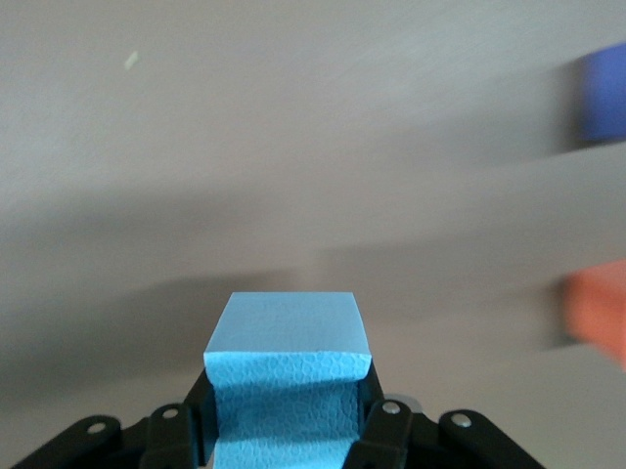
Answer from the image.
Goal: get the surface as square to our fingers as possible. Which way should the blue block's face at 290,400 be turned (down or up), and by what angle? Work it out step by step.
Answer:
Normal (right, down, forward): [0.00, 0.22, -0.98]
Fingers: [0.00, -0.11, 0.99]
Result: Turn it up by 6 deg.
